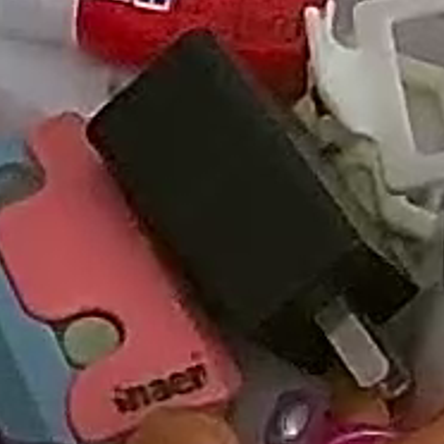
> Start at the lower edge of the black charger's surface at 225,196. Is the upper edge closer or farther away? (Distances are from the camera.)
Farther away.
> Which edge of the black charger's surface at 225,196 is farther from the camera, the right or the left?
The left edge.
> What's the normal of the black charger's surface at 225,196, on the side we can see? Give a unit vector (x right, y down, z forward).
(-0.36, -0.22, -0.91)
